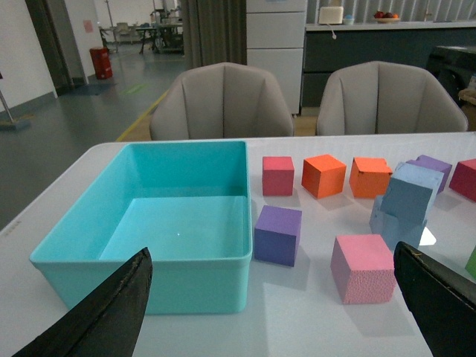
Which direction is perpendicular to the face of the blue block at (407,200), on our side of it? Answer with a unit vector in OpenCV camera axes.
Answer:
x=-0.64, y=0.35, z=-0.68
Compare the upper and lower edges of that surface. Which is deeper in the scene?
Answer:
lower
